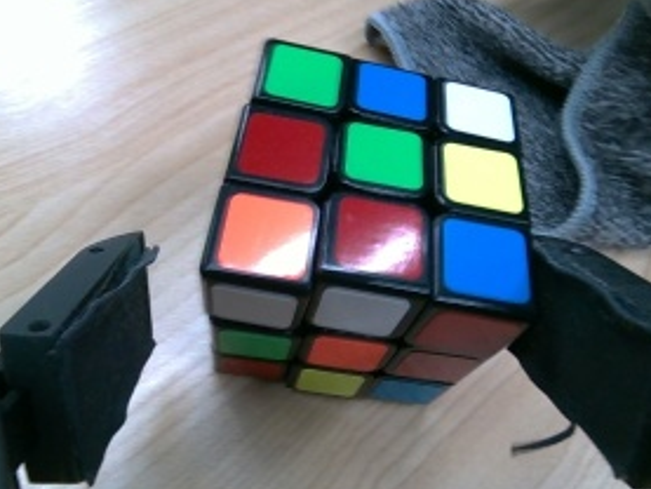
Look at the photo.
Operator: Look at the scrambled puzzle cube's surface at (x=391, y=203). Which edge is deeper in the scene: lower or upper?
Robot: Upper
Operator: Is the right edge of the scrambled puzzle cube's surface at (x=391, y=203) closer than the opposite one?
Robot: No
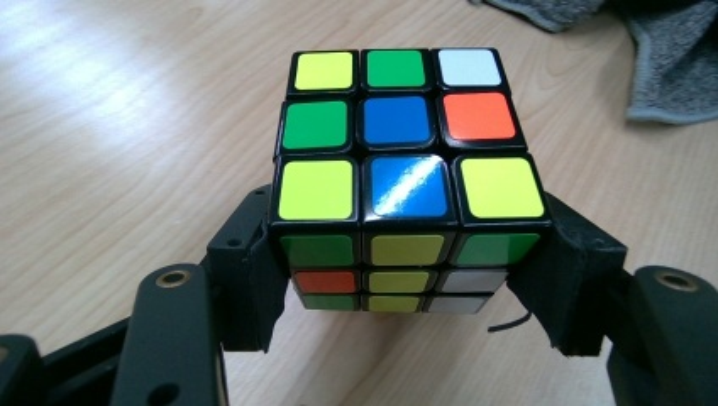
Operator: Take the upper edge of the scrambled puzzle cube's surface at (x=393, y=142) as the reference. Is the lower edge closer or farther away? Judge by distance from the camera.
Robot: Closer
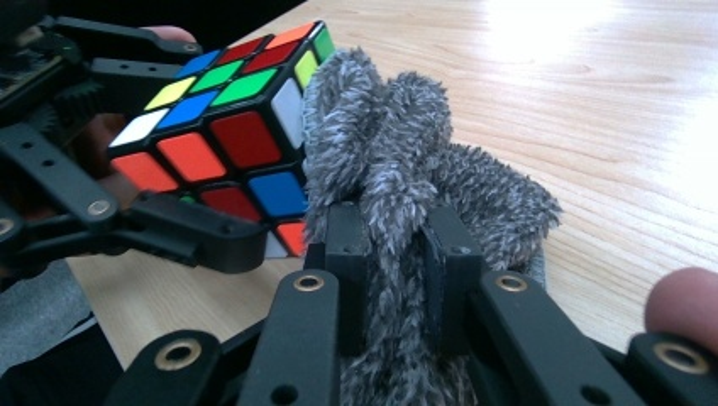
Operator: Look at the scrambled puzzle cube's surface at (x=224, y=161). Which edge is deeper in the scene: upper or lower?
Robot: Lower
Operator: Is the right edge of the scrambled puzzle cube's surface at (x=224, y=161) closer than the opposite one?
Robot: Yes
